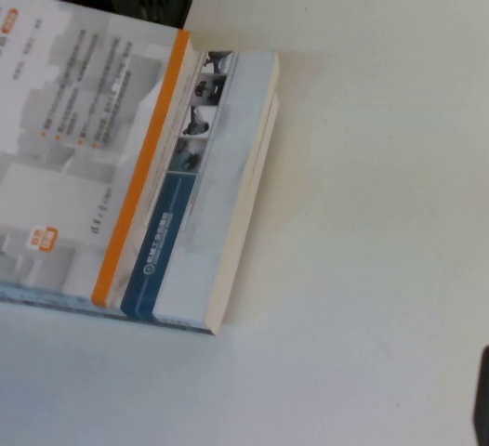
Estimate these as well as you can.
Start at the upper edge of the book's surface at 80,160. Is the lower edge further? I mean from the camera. Nope
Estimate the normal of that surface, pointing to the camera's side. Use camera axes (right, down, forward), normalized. x=0.01, y=-0.24, z=-0.97
